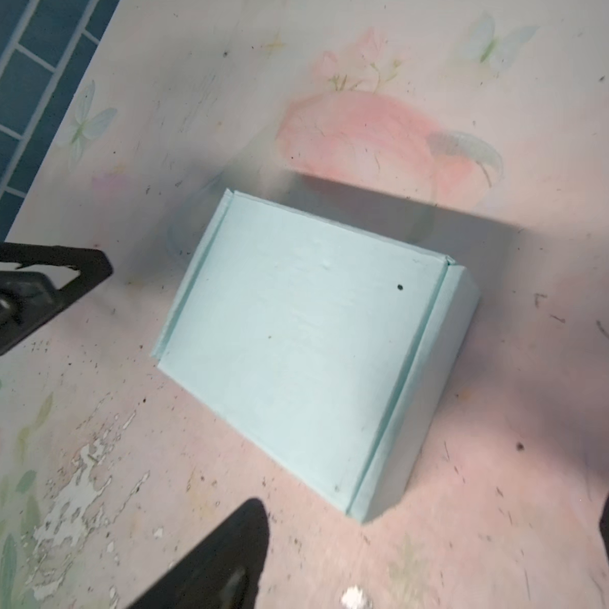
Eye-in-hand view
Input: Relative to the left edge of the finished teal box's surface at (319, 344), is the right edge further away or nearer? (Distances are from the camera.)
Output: nearer
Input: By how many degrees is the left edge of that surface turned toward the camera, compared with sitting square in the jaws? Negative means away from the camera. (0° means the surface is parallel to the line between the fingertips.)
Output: -22
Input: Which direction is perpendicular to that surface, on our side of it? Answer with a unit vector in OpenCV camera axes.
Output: x=-0.64, y=-0.26, z=-0.72
